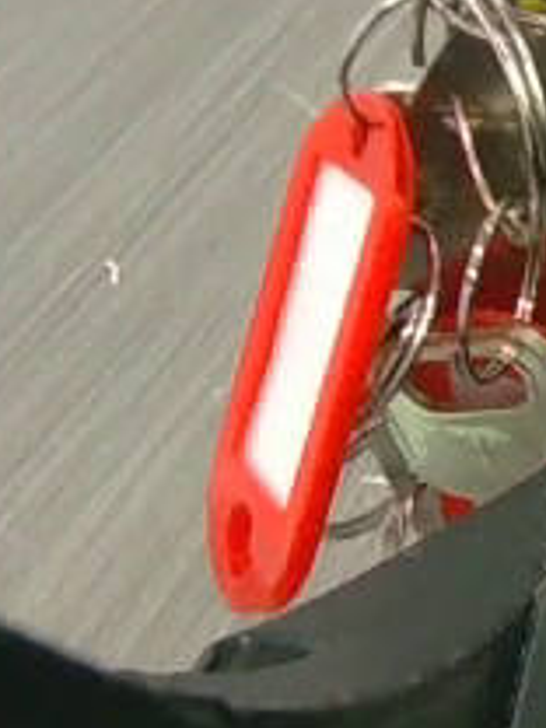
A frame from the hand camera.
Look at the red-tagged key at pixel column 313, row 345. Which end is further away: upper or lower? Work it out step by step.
Ends: upper column 372, row 92; lower column 252, row 612
Axis, lower to upper (right, down, forward): x=0.19, y=-0.96, z=-0.21
Result: The lower end.
